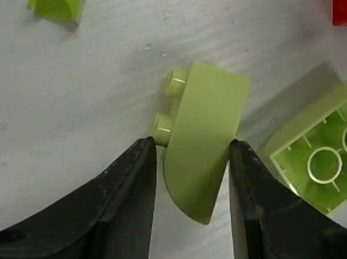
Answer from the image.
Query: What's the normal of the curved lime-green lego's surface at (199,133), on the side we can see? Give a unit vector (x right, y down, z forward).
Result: x=0.04, y=0.07, z=-1.00
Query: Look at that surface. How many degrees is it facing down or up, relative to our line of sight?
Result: Down by 5 degrees
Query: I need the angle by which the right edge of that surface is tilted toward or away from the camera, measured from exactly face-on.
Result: Away from the camera by 5 degrees
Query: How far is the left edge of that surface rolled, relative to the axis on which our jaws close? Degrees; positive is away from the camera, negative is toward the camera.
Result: -8
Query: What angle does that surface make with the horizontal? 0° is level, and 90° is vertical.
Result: 6 degrees
